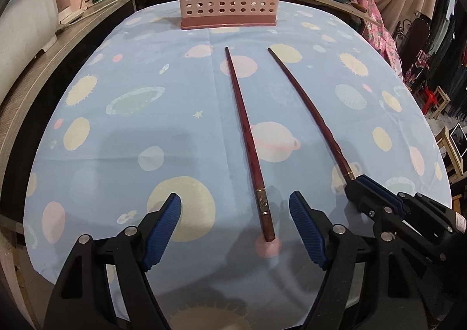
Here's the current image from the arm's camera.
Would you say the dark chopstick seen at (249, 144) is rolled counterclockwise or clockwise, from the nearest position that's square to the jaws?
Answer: counterclockwise
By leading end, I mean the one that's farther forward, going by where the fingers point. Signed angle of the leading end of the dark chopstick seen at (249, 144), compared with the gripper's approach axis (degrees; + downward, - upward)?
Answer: -45
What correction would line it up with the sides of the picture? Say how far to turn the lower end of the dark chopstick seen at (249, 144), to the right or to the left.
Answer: turn it to the left by 13°
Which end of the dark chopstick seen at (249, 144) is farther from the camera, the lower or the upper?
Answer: the upper end
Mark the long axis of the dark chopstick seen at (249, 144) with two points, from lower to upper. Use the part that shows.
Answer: (269, 241) and (226, 47)
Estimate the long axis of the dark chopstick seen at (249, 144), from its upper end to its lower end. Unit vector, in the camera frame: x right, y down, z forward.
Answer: (0.15, 0.91, -0.39)
